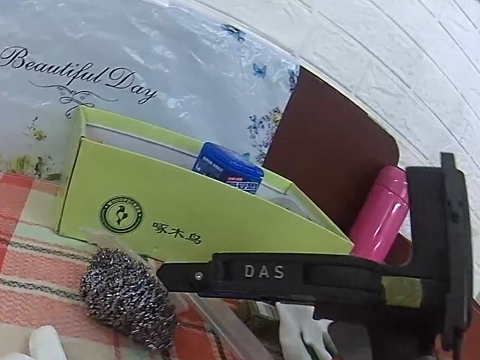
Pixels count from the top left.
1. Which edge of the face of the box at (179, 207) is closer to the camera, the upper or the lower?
the upper edge
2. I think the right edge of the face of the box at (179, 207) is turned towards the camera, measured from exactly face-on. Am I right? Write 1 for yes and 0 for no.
0
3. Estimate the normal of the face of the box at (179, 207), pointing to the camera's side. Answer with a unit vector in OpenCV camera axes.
x=0.30, y=0.38, z=-0.87
